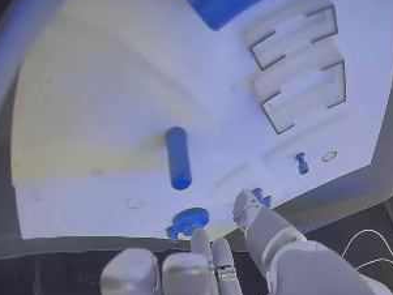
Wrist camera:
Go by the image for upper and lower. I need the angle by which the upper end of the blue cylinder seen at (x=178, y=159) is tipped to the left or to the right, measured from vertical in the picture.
To the left by 7 degrees
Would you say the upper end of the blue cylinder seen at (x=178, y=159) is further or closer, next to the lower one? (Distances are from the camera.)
Further
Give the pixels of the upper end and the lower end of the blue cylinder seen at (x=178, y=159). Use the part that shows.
(x=175, y=127) and (x=182, y=189)
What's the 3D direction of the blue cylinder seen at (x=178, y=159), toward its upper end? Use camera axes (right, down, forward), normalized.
[-0.16, -0.74, 0.65]
